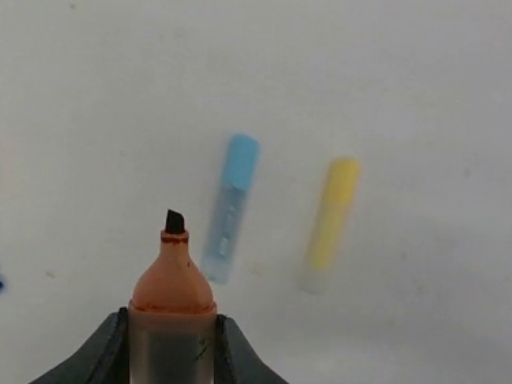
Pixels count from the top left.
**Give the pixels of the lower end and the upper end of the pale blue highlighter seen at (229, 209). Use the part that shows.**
(210, 281) and (247, 134)

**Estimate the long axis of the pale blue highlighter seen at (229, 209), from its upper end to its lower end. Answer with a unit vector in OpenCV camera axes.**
(-0.23, 0.95, -0.22)

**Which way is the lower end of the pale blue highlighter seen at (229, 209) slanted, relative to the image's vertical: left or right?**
left

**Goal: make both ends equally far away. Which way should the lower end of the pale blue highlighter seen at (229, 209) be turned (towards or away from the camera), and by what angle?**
turn it 11 degrees away from the camera

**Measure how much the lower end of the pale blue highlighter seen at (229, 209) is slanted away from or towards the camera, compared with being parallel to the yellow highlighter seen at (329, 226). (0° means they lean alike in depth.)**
0 degrees

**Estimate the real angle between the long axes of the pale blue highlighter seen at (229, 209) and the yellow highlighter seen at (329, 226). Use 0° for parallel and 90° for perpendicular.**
3 degrees

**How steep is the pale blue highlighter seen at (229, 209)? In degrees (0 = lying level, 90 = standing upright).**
3 degrees

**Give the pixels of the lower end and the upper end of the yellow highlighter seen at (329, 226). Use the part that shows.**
(310, 292) and (348, 157)

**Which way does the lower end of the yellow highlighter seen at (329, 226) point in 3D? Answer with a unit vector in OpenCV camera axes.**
(-0.28, 0.93, -0.23)

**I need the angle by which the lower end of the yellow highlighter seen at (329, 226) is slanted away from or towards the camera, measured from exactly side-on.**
12 degrees towards the camera

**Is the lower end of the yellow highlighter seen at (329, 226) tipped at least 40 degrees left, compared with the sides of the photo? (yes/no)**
no

